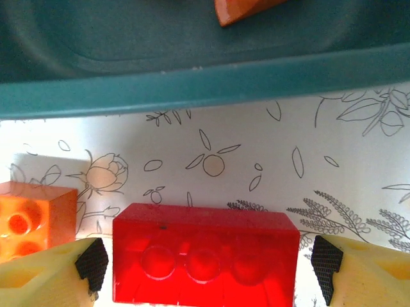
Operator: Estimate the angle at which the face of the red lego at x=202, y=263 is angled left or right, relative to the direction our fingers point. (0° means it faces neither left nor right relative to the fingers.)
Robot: 2 degrees left
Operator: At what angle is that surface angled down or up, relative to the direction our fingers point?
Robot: 19 degrees up
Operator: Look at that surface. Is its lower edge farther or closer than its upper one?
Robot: farther
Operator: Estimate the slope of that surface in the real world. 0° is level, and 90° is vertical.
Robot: 2 degrees
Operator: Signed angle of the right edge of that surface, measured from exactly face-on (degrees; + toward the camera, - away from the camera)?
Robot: 3
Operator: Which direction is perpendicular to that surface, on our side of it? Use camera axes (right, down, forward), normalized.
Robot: (-0.04, 0.11, -0.99)
